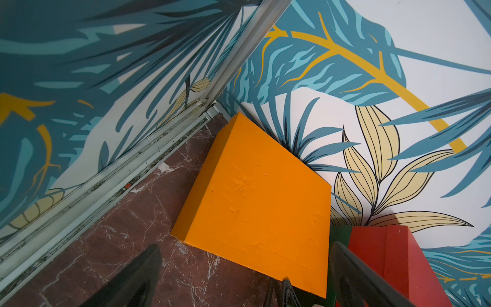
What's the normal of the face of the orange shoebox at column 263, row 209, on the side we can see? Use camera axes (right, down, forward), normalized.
x=0.56, y=-0.28, z=-0.78
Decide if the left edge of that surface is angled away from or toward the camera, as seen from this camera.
toward
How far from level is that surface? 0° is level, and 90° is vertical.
1°
